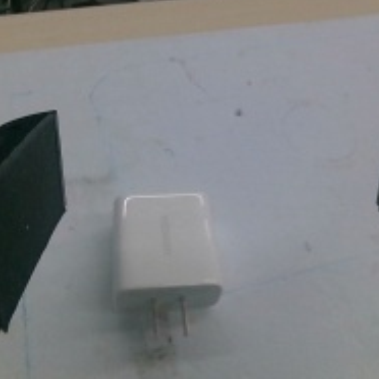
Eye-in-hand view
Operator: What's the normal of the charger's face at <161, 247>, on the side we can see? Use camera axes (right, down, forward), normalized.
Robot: (0.09, -0.61, -0.79)
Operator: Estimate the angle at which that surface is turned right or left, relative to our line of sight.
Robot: right by 3 deg
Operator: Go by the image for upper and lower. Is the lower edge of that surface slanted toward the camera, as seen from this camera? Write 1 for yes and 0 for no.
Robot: 1
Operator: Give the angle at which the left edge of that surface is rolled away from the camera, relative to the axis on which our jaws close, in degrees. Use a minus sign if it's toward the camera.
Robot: -5
